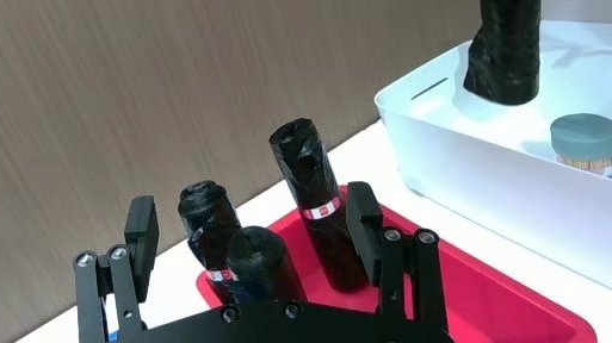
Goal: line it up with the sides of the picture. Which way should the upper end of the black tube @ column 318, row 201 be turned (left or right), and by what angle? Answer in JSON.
{"turn": "right", "degrees": 20}

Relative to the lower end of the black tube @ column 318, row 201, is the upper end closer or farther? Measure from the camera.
Closer

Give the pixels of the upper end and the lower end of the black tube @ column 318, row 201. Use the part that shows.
column 289, row 122 and column 350, row 290

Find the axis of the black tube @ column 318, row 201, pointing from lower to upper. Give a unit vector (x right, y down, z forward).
[-0.30, -0.86, -0.42]

